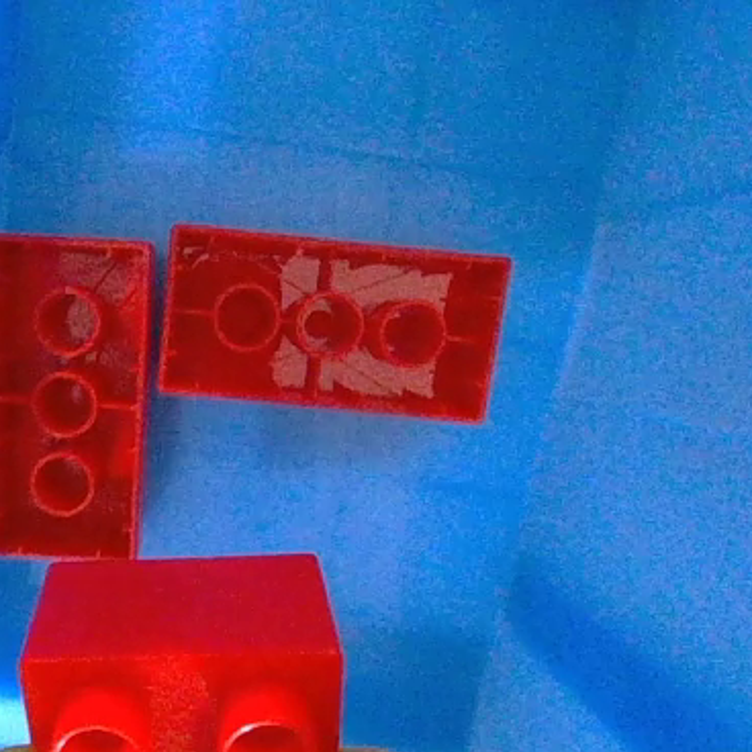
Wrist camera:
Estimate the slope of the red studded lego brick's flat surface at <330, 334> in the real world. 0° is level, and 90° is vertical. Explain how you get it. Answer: Normal (right, down, forward): [0.20, 0.04, -0.98]
Up: [0.21, 0.09, -0.97]
Result: 3°
